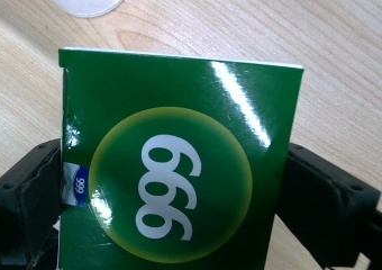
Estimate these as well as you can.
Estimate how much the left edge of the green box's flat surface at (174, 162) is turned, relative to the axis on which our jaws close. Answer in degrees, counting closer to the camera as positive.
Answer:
-4
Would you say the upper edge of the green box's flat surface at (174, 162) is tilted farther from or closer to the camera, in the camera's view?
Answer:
Closer to the camera
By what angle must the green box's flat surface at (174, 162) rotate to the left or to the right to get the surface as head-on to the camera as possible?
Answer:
Turn it 3° to the left
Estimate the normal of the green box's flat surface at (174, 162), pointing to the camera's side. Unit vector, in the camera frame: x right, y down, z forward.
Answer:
[0.12, 0.17, -0.98]
